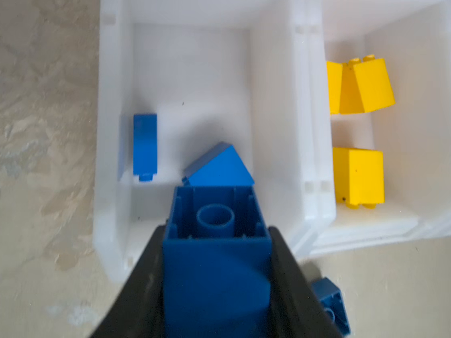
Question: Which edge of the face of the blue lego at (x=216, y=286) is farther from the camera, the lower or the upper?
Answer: the lower edge

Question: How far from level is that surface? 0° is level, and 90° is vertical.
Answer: 7°

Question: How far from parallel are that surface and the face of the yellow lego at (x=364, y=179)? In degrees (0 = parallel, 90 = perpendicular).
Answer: 7°

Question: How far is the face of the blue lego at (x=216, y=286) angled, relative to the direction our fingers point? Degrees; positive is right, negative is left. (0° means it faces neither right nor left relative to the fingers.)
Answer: 6

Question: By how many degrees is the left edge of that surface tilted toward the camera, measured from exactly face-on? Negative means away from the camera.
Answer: 5

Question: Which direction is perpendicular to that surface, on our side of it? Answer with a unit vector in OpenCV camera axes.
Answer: x=0.11, y=0.14, z=-0.98

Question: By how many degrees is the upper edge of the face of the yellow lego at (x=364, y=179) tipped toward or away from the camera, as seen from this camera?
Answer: 11° toward the camera

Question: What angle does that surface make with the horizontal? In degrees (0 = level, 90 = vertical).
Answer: 1°

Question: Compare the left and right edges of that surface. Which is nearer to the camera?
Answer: the left edge

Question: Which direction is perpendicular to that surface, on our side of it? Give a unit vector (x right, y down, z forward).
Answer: x=0.22, y=0.16, z=-0.96

